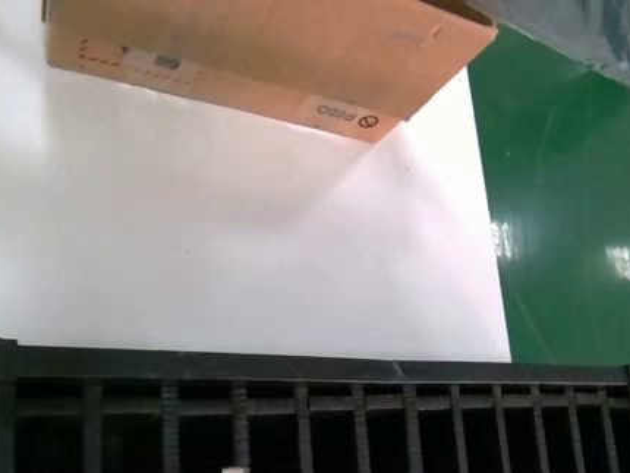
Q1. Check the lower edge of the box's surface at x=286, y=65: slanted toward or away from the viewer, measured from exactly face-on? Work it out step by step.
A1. Normal (right, down, forward): x=0.05, y=0.92, z=-0.38
Result: Away

